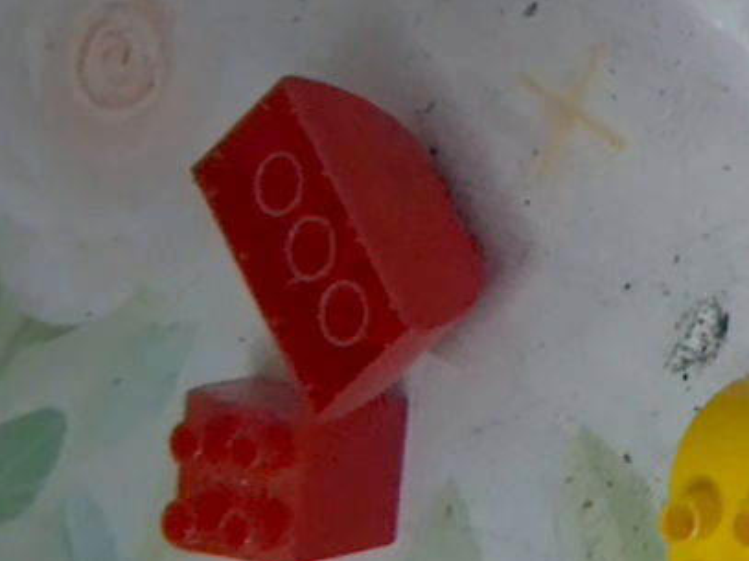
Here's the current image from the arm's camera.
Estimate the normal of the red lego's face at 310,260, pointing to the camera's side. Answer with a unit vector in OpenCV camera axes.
[-0.83, 0.02, -0.56]
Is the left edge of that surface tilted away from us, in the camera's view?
yes
